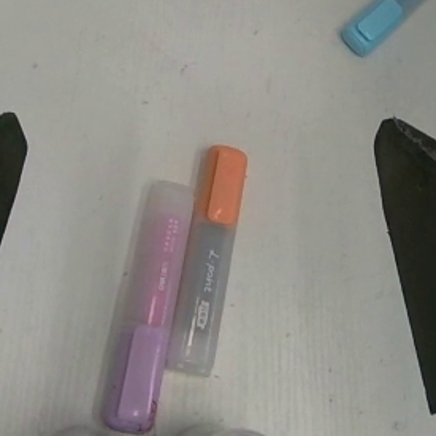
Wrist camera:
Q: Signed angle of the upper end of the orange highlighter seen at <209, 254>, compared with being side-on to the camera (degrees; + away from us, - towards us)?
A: 9
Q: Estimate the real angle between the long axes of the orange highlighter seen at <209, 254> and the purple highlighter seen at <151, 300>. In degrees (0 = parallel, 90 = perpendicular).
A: 7 deg.
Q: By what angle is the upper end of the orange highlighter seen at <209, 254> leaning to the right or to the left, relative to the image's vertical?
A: Right by 10 deg.
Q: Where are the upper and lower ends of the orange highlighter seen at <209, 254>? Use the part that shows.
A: <227, 146> and <189, 373>
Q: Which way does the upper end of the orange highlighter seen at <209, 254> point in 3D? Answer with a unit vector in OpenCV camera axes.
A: (0.17, -0.97, 0.20)
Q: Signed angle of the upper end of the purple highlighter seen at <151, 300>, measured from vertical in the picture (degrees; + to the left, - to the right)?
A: -10
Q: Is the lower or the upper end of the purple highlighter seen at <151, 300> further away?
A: Upper.
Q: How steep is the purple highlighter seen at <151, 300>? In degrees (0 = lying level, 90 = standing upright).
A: 4 deg.
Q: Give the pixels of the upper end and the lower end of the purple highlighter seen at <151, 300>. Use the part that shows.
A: <172, 183> and <127, 432>
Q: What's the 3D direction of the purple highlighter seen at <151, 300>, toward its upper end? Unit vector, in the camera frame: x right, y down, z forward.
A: (0.13, -0.94, 0.31)
